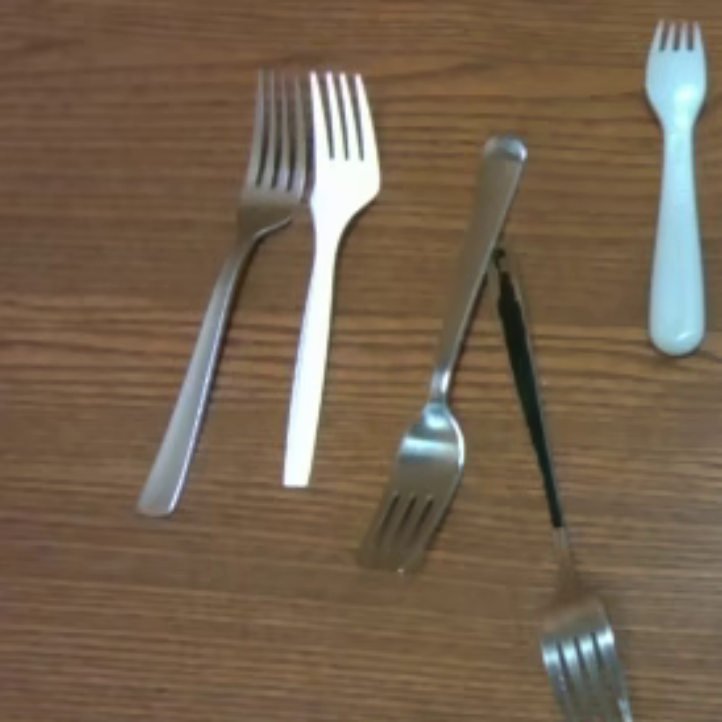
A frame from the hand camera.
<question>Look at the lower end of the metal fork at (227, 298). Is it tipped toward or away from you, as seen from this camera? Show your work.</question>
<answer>Ends: lower (149, 515); upper (305, 85)
Axis, upper to lower (right, down, forward): (-0.28, 0.93, -0.24)
Result: toward</answer>
